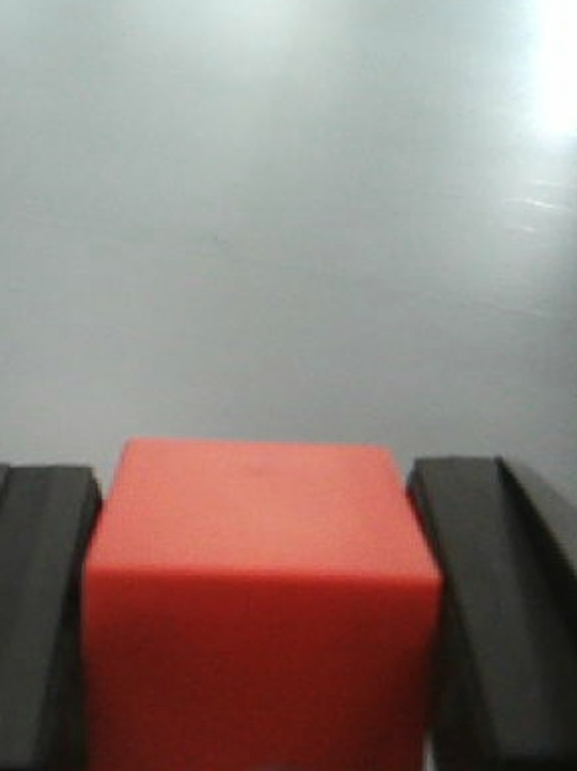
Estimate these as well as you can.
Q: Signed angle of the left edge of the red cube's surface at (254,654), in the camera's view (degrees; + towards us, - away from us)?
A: 2
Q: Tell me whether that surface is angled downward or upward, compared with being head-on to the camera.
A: Down.
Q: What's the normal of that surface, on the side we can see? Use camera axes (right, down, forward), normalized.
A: x=0.06, y=0.39, z=-0.92
